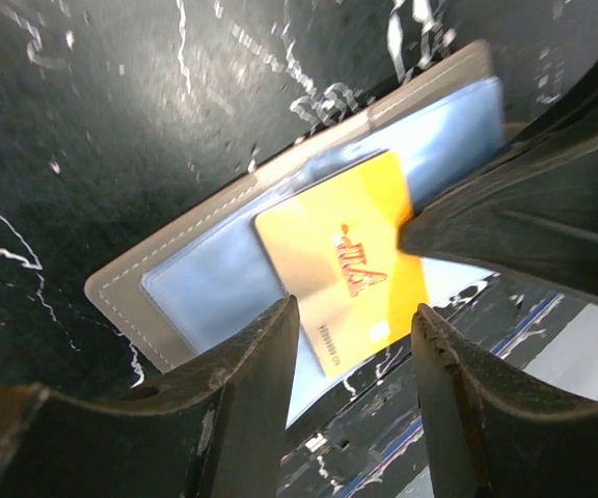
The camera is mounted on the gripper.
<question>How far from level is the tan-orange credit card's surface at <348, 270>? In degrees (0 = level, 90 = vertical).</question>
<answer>10 degrees</answer>
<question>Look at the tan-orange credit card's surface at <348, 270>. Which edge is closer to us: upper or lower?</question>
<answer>the upper edge</answer>
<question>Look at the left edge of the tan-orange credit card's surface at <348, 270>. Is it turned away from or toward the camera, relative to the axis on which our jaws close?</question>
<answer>toward the camera</answer>
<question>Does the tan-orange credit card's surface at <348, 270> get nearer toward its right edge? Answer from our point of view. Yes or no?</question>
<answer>no</answer>
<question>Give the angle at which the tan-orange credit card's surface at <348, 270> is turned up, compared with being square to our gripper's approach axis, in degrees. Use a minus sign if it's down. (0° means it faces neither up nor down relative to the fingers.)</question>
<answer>20</answer>
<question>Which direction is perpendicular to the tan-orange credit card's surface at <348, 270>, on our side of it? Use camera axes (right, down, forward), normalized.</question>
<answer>x=0.36, y=0.45, z=-0.82</answer>
